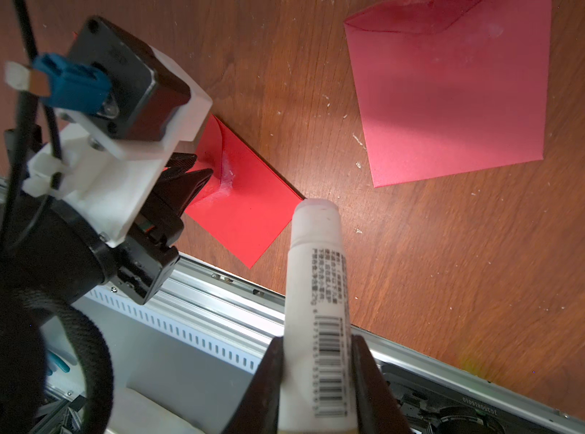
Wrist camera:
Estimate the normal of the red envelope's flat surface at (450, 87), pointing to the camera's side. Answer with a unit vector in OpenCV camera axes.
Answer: x=-0.38, y=0.41, z=-0.83
